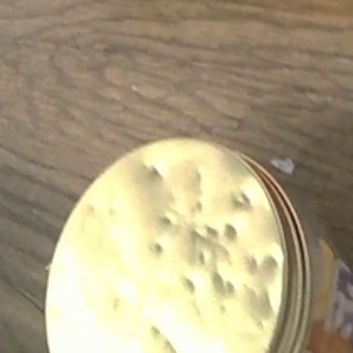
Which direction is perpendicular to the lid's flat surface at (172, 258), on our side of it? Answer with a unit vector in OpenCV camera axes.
[-0.53, -0.32, -0.79]

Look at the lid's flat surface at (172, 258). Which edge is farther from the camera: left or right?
Left

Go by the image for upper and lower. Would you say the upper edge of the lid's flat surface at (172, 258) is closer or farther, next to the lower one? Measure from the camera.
Farther

